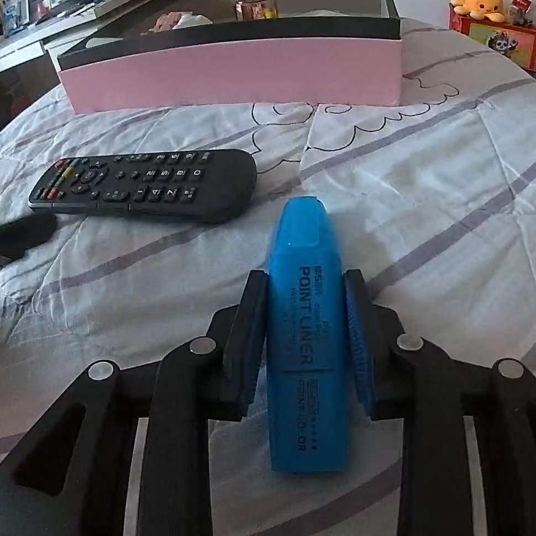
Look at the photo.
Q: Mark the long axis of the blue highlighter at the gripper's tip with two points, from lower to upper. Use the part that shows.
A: x=307, y=473 and x=305, y=196
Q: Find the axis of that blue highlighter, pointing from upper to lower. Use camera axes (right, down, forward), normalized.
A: [-0.06, 0.88, -0.47]
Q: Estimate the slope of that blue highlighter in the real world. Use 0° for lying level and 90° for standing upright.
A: 6°.
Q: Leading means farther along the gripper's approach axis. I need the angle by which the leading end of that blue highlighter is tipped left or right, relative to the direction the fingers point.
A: 0°.
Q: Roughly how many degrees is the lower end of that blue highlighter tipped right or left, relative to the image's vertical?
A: 0°.
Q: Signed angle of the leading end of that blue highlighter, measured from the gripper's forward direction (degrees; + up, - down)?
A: 35
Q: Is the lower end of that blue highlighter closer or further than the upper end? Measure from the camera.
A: Closer.
